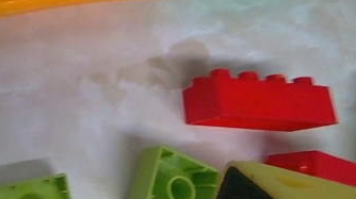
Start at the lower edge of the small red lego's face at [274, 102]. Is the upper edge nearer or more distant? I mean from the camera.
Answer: more distant
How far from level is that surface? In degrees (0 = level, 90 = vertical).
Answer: 1°
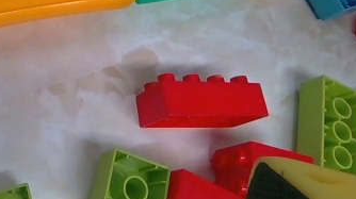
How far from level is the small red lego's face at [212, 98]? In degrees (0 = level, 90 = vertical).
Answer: 2°
